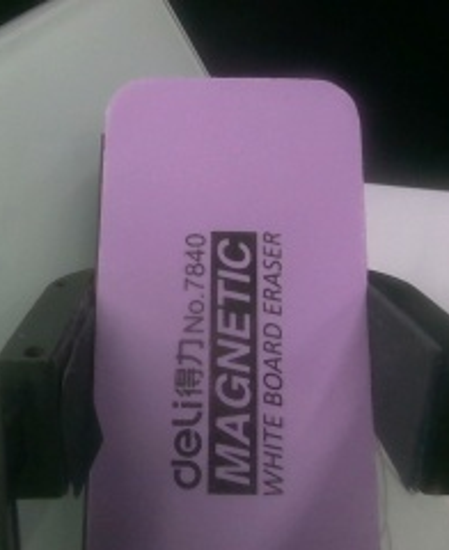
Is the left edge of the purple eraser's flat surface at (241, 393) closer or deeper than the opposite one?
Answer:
closer
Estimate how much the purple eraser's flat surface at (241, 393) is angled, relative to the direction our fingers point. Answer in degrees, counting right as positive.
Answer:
2
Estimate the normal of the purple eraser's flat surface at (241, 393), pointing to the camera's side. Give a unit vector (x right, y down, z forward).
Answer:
[0.13, -0.05, -0.99]
